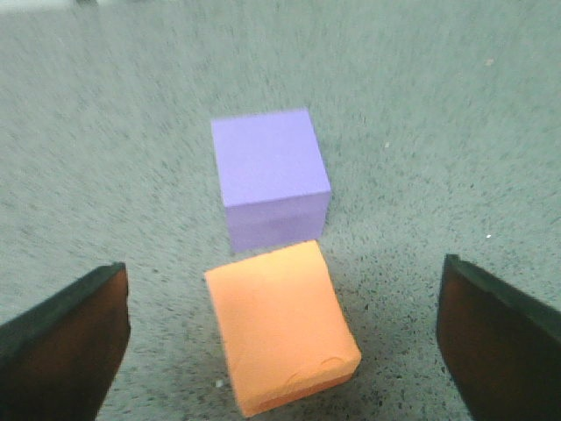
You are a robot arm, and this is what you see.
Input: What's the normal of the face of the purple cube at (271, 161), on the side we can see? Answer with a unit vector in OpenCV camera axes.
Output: x=0.01, y=-0.47, z=-0.88
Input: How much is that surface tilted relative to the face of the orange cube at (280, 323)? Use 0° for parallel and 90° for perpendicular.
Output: 1 degree
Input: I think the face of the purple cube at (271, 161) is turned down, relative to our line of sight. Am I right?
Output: nope
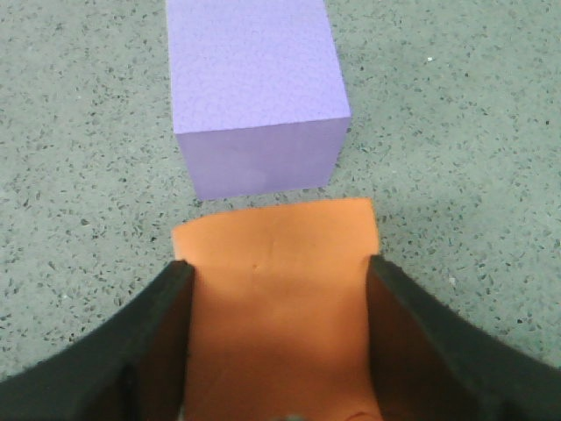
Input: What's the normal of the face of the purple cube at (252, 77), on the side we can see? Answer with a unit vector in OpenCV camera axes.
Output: x=0.03, y=-0.37, z=-0.93
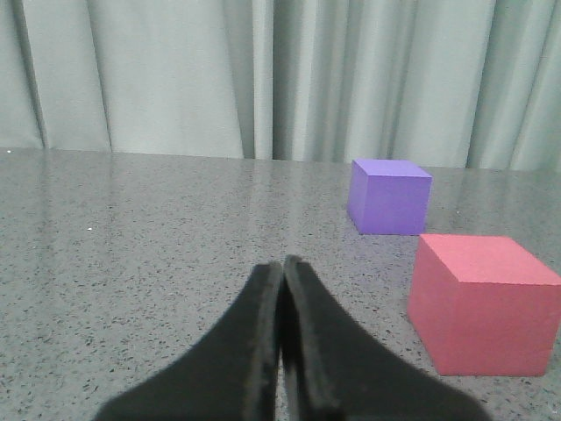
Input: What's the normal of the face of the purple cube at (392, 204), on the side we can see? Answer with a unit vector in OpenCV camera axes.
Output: x=0.06, y=0.37, z=-0.93
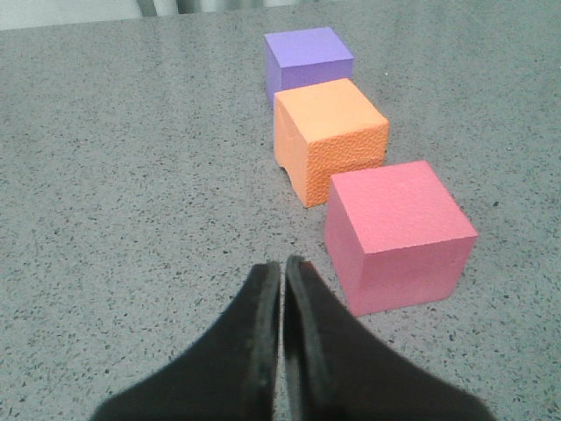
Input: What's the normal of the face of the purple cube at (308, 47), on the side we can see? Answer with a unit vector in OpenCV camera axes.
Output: x=-0.02, y=-0.68, z=-0.73
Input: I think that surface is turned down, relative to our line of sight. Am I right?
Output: nope
